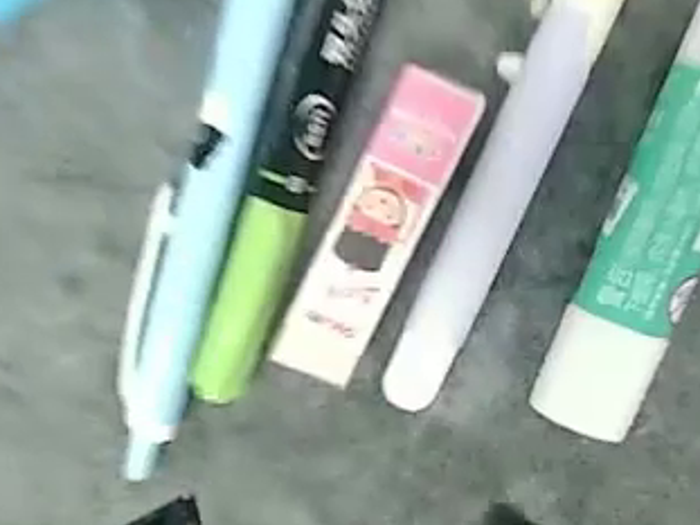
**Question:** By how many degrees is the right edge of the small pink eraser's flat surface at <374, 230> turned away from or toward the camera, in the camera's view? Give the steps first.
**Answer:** Normal (right, down, forward): [0.07, 0.12, -0.99]
Result: Away from the camera by 5°.

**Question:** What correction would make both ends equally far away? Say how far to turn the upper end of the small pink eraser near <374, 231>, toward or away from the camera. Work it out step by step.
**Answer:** Ends: upper <445, 76>; lower <307, 377>
Axis, lower to upper (right, down, forward): [0.41, -0.91, -0.08]
Result: Turn it away from the camera by 3°.

